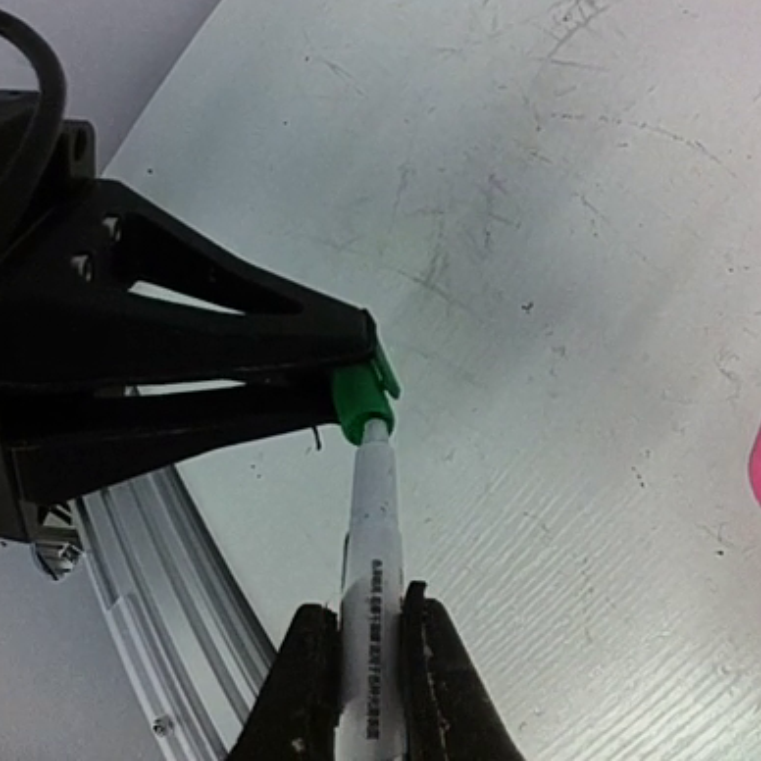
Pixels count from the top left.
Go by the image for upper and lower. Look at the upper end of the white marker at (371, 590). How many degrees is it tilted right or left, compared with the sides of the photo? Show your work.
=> Ends: upper (375, 420); lower (367, 760)
Result: 1 deg right
